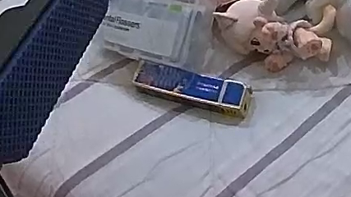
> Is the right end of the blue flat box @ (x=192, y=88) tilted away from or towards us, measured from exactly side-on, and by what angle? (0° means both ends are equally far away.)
21 deg towards.
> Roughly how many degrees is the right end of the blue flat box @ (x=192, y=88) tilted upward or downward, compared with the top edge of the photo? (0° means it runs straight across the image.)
14 deg down.
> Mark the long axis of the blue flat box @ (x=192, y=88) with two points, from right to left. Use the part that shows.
(x=250, y=101) and (x=135, y=73)
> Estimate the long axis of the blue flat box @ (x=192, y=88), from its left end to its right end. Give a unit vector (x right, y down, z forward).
[0.90, 0.22, -0.38]
